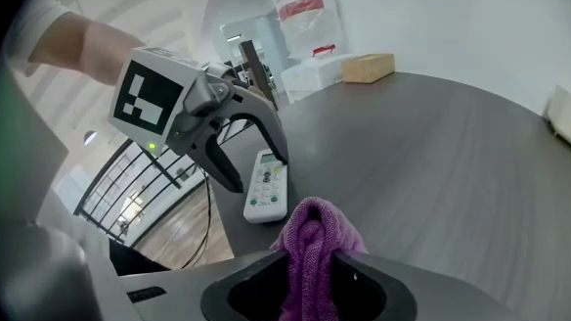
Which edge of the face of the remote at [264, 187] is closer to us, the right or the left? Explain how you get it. Normal (right, down, forward): x=-0.23, y=-0.76, z=-0.61
Result: Right.
